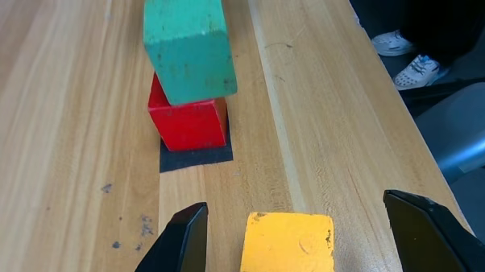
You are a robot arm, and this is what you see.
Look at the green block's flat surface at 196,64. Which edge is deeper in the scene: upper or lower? lower
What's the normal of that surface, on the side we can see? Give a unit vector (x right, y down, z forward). x=0.12, y=0.72, z=-0.69
